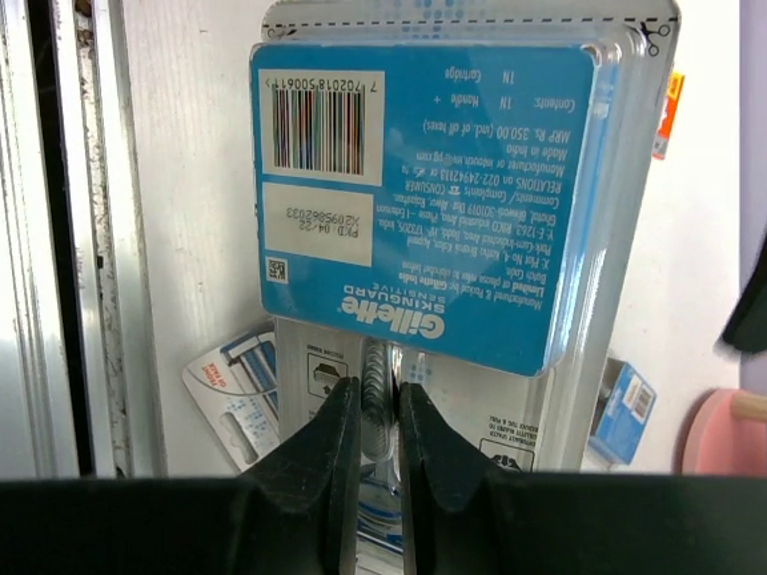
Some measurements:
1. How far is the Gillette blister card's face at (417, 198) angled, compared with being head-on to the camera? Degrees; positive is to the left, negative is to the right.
21
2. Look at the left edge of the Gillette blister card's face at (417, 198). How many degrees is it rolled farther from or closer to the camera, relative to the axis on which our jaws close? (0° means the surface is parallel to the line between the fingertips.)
25° farther from the camera.
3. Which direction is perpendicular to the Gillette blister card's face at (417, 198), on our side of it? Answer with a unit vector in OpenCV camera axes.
x=-0.42, y=0.27, z=-0.87
